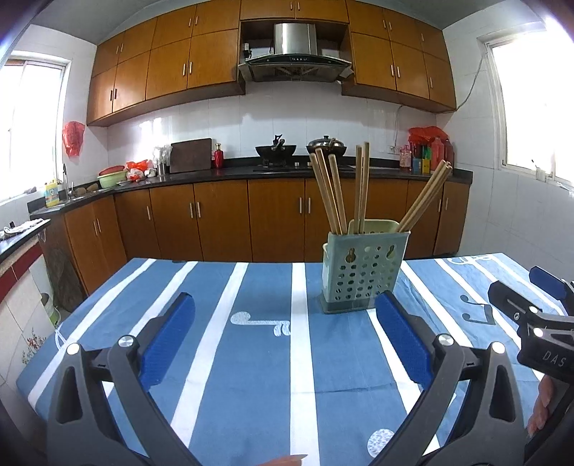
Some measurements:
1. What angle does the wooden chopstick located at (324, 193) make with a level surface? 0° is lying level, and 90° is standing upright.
59°
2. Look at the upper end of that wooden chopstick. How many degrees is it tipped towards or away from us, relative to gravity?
Towards us by 27°
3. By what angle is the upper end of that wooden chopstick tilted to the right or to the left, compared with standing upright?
To the left by 16°
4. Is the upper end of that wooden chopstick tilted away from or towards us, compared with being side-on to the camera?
Towards us
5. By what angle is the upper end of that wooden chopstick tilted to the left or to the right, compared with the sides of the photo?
To the left by 16°
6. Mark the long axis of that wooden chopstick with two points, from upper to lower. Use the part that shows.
(311, 154) and (335, 234)
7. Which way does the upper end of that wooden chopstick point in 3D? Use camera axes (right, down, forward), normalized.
(-0.33, -0.67, -0.66)
